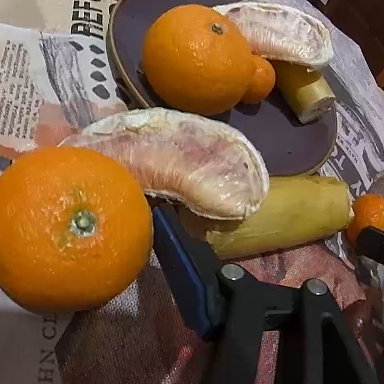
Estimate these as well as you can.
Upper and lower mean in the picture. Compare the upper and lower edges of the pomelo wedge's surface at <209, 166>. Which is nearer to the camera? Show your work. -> Normal (right, down, forward): (-0.05, -0.37, -0.93)
Result: lower
